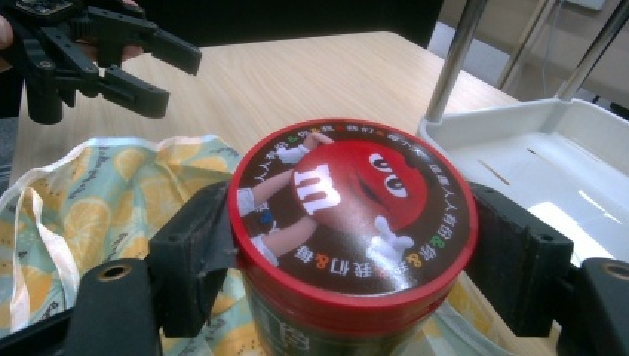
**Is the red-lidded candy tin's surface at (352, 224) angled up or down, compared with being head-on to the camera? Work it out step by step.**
Normal (right, down, forward): [0.06, -0.68, -0.73]
Result: up

